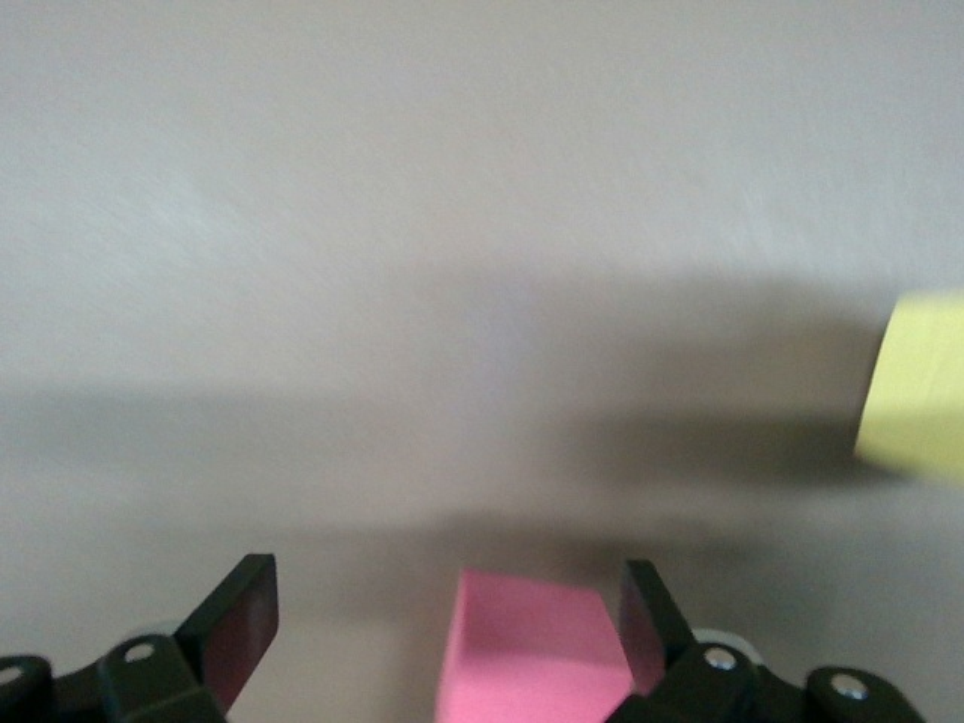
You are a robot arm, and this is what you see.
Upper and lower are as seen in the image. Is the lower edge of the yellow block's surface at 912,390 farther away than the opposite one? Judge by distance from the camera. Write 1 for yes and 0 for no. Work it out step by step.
Normal (right, down, forward): [-0.97, -0.24, 0.00]
Result: 0

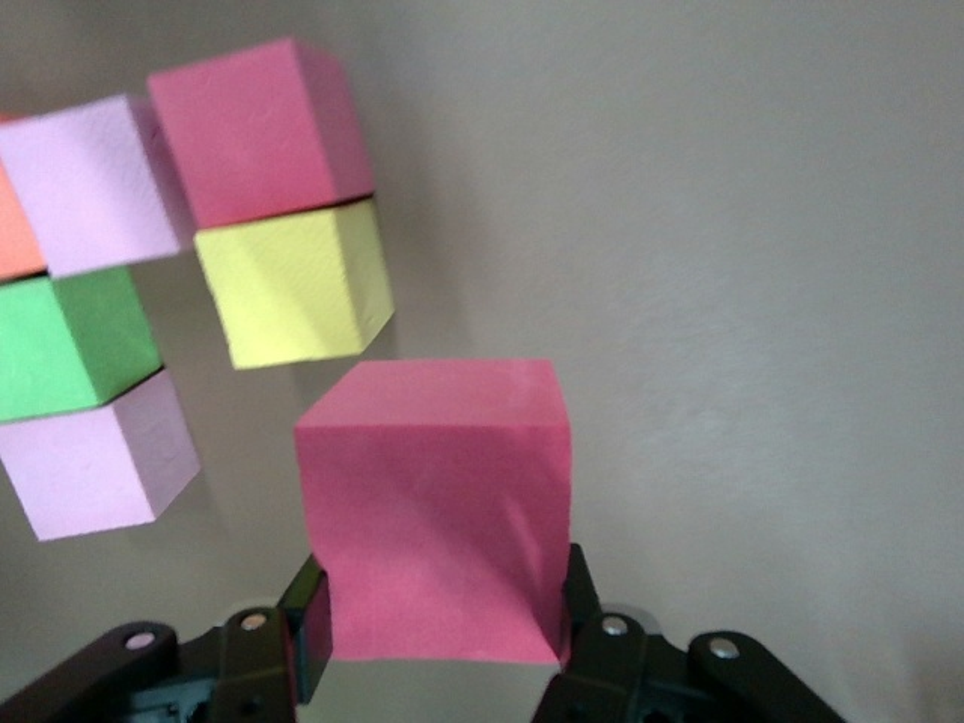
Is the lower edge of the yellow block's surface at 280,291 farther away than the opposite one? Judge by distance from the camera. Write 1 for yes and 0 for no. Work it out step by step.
Normal (right, down, forward): [-0.07, 0.33, -0.94]
Result: 1

